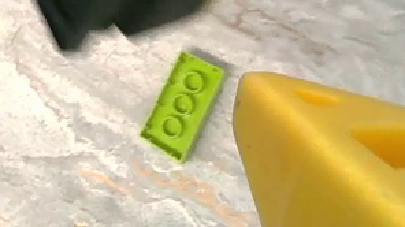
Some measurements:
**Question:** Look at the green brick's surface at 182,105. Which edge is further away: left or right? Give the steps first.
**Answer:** Normal (right, down, forward): [-0.28, -0.15, -0.95]
Result: left

